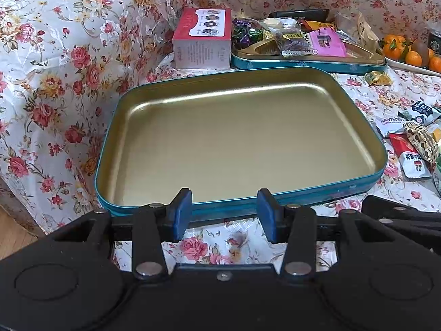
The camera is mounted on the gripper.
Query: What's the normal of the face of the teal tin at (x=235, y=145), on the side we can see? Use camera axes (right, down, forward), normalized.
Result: x=-0.05, y=-0.62, z=-0.79
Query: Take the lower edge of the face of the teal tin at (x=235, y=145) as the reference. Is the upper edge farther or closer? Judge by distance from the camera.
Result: Farther
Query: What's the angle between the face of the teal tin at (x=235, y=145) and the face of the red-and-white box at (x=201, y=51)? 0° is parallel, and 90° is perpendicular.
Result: 88 degrees
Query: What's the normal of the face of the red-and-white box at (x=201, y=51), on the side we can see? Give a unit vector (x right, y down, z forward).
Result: x=-0.04, y=0.81, z=-0.58
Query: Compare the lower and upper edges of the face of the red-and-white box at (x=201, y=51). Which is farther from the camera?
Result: The lower edge
